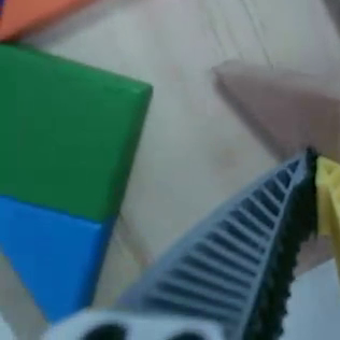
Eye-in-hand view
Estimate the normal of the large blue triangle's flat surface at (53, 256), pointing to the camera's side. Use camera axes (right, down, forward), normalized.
(-0.30, 0.31, -0.90)
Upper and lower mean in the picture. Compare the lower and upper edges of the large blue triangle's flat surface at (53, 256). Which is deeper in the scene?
Lower.
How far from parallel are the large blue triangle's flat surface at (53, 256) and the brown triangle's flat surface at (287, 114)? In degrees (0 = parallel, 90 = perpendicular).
16°.
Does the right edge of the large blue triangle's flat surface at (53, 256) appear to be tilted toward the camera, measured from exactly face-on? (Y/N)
Y
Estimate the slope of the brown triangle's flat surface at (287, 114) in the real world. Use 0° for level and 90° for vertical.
18°.
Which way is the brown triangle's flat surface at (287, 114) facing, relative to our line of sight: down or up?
Down.
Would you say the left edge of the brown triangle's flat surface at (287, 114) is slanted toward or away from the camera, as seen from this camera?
Away.
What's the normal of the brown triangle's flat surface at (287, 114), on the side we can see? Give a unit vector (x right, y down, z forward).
(-0.50, 0.44, -0.75)
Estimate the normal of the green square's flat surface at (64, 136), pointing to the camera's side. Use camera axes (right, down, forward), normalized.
(-0.27, 0.29, -0.92)
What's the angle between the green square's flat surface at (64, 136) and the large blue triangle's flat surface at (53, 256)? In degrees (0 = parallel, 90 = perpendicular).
2°.
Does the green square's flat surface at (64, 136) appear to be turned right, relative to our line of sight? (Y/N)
N
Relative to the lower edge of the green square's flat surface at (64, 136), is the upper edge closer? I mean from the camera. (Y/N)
Y
